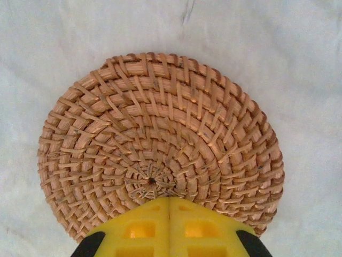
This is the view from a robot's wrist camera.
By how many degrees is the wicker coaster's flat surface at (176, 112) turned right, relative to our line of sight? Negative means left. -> -2
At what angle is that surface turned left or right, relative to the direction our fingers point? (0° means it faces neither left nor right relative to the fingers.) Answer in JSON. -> {"direction": "left", "degrees": 4}
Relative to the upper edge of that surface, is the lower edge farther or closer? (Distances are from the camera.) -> Farther
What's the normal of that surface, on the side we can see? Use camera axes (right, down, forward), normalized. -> x=-0.06, y=0.27, z=-0.96
